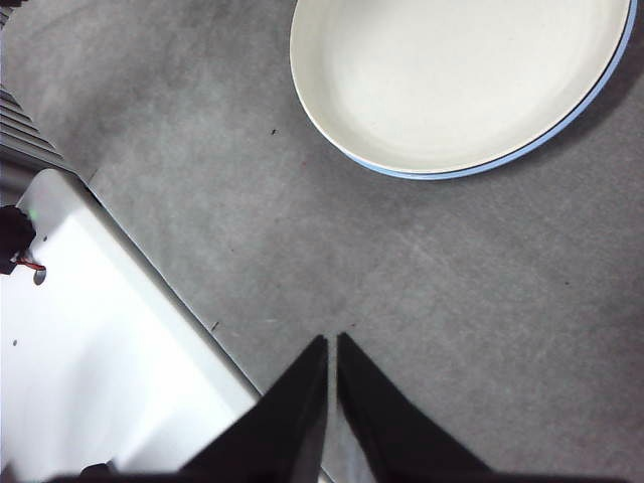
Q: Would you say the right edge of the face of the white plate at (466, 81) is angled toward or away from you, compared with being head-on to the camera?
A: toward
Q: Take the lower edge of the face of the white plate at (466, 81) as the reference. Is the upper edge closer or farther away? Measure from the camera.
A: farther away
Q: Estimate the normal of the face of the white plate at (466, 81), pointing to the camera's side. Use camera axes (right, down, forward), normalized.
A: (-0.48, -0.22, -0.85)
